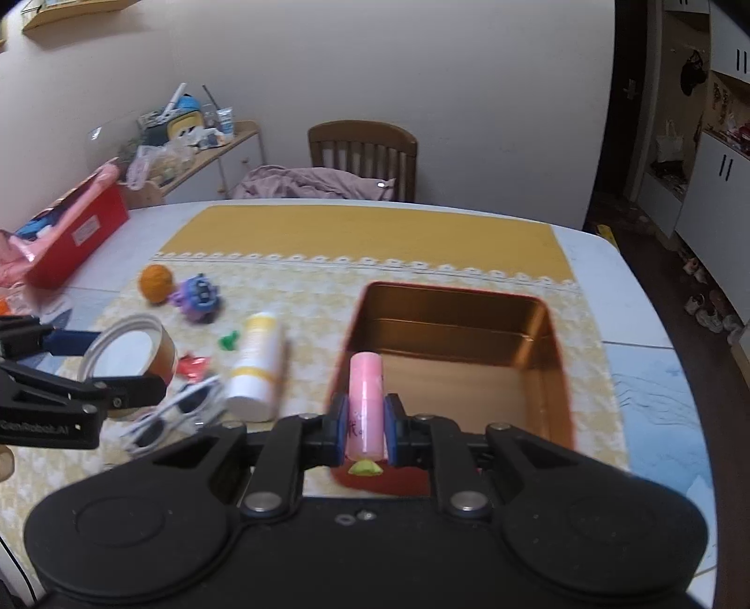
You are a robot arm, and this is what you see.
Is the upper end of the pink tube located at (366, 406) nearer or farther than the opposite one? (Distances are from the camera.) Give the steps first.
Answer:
Ends: upper (365, 351); lower (368, 461)
Axis, lower to upper (right, down, forward): [-0.04, -0.68, 0.74]
Result: farther
